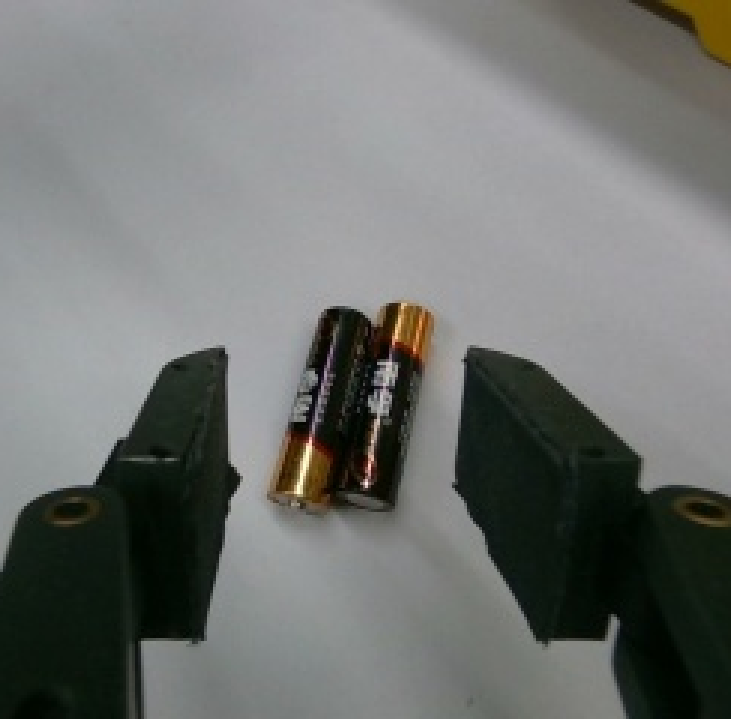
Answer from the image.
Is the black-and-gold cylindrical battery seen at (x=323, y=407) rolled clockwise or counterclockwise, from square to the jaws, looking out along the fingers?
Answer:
Clockwise
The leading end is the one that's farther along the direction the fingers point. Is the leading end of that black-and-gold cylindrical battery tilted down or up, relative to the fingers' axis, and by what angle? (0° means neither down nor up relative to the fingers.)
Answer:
Up by 49 degrees
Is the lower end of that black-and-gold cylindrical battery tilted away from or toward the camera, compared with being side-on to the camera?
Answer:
Toward
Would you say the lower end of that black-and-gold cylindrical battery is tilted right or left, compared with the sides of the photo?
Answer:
Left
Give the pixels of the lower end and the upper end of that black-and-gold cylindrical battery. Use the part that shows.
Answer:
(x=296, y=507) and (x=350, y=308)
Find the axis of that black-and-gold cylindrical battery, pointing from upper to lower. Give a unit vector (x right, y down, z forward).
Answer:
x=-0.22, y=0.89, z=-0.40
